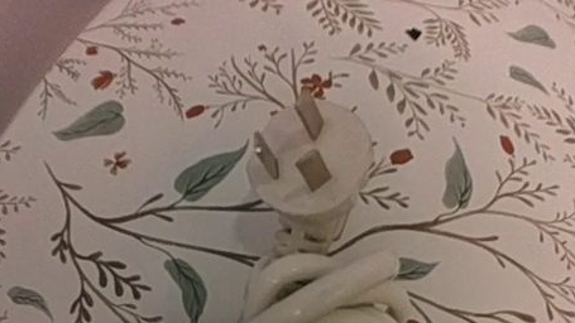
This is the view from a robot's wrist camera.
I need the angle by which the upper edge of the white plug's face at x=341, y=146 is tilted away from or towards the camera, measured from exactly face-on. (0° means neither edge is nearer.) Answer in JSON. {"direction": "away", "degrees": 26}
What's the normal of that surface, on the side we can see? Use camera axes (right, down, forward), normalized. [-0.23, -0.40, -0.89]
